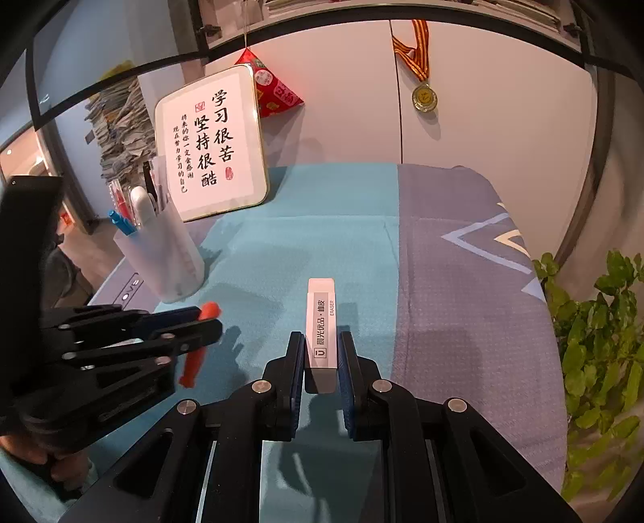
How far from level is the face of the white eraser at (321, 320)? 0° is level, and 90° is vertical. 11°
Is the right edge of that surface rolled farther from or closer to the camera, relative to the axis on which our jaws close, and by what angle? 0°
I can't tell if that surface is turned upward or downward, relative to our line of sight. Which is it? upward
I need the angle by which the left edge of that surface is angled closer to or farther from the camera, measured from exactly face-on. 0°
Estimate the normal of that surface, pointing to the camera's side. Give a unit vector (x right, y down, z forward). x=0.00, y=-0.66, z=-0.75
